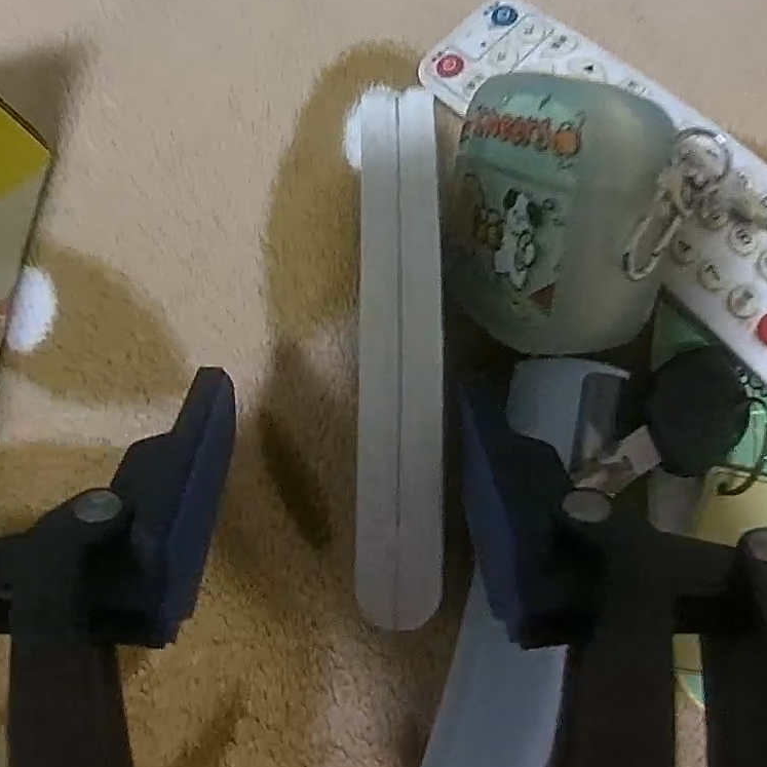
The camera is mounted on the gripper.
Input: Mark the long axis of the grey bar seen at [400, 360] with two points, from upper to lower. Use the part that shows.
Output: [396, 88] and [397, 631]
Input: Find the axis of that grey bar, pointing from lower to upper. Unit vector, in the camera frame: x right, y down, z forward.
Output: [0.00, -0.99, 0.12]
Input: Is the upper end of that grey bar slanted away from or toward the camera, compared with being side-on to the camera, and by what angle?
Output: Away from the camera by 11 deg.
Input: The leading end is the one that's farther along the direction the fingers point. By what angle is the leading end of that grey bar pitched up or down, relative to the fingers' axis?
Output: Up by 54 deg.
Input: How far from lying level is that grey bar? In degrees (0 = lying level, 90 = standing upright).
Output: 3 deg.
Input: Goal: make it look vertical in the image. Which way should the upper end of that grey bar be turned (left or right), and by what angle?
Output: 0 deg.
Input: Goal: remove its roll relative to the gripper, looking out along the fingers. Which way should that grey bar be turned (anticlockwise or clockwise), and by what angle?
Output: Turn it anticlockwise by 1 deg.
